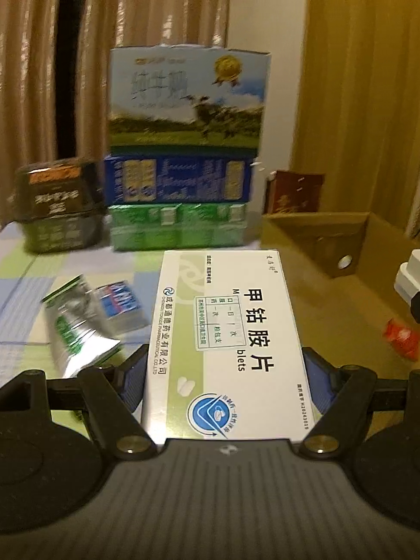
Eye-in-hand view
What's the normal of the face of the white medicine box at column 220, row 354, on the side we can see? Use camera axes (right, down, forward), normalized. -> (0.00, -0.72, -0.69)
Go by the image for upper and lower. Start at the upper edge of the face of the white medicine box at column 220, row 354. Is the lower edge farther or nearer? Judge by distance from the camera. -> Nearer
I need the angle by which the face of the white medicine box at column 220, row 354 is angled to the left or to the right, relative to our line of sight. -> 2° right
